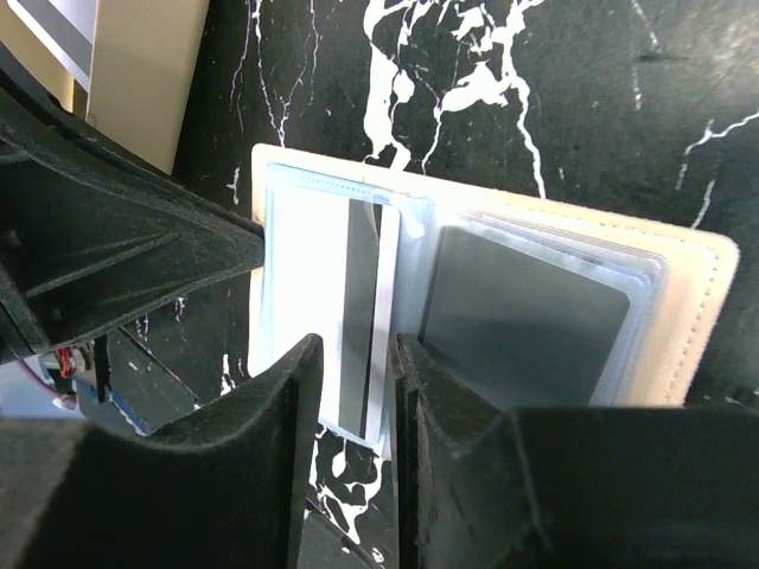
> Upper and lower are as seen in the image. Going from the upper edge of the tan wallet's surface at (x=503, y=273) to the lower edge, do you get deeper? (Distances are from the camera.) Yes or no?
Yes
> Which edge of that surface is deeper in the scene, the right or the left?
Left
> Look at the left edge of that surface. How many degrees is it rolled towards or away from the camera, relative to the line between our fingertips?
37° away
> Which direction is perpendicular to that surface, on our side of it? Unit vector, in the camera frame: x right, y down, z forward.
x=-0.59, y=0.20, z=-0.78
